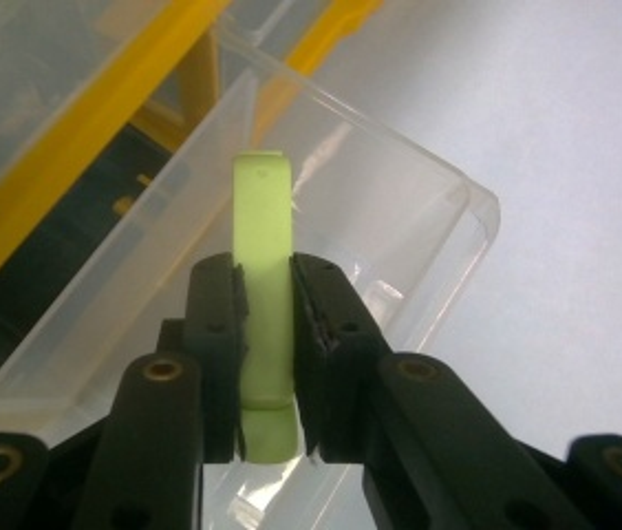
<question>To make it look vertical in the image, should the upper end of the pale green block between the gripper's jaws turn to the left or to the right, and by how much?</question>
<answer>Turn it to the right by 2°.</answer>
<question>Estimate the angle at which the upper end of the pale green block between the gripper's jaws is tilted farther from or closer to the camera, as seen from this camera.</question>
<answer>Farther from the camera by 5°.</answer>
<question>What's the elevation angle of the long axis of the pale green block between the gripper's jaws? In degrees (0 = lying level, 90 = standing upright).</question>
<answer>6°.</answer>
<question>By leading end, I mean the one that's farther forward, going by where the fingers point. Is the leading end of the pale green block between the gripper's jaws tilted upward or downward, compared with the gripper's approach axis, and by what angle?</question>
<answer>Upward by 62°.</answer>
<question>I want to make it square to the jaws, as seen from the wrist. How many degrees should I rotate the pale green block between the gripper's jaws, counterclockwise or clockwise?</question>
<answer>Turn it clockwise by 1°.</answer>
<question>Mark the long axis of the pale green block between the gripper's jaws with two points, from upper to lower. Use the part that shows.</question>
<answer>(x=262, y=152) and (x=271, y=462)</answer>
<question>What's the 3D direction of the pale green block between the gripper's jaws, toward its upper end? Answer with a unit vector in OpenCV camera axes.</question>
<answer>x=-0.04, y=-0.99, z=0.16</answer>
